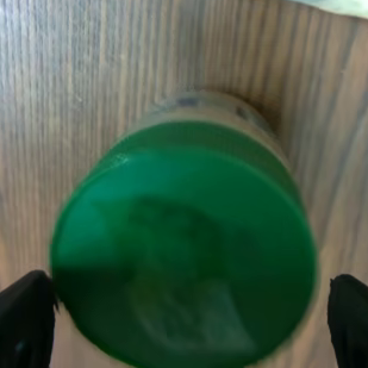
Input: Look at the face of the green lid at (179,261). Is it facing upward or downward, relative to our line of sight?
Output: Downward.
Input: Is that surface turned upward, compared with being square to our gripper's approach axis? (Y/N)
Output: Y
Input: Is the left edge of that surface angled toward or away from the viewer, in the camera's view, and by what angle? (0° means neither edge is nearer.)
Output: 3 degrees away from the viewer.
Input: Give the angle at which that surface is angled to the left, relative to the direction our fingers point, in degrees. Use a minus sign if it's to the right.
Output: 0
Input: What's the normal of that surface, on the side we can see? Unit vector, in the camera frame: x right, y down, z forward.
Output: [-0.04, 0.32, -0.95]
